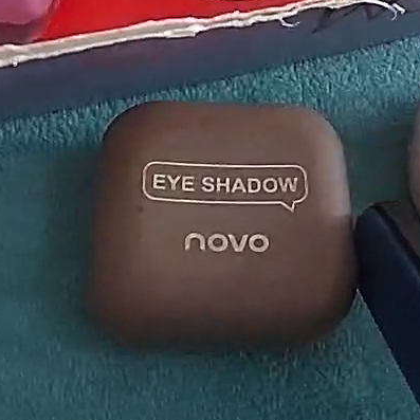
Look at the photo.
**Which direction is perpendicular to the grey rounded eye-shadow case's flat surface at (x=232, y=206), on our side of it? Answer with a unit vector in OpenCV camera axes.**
[0.08, -0.39, -0.92]

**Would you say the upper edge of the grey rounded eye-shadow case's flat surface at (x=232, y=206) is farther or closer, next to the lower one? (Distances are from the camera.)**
Farther.

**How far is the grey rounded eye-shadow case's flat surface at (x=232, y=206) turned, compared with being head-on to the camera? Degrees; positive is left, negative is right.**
-7

